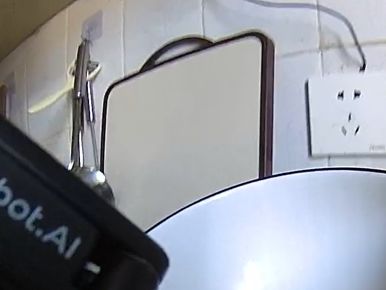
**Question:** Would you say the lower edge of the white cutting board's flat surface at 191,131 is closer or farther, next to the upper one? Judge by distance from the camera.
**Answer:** closer

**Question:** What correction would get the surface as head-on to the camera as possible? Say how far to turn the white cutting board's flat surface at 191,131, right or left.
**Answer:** turn it 43° right

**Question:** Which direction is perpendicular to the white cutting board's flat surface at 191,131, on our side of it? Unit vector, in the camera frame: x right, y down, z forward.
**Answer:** [-0.67, -0.17, -0.73]

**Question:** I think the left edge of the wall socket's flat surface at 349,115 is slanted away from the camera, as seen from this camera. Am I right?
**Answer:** yes

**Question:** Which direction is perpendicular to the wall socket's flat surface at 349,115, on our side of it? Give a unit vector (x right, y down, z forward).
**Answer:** [-0.63, -0.02, -0.77]

